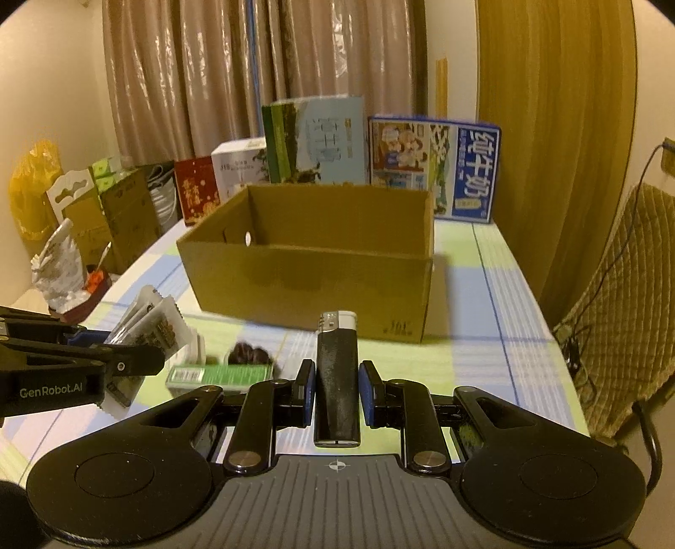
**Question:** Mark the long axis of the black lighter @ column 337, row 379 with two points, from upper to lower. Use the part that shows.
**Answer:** column 337, row 311 and column 338, row 447

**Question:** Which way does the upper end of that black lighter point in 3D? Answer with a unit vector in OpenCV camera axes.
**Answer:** [-0.01, -0.66, 0.75]

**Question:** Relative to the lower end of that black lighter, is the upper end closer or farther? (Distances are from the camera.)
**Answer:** Farther.

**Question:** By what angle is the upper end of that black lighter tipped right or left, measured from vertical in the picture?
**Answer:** 0°.

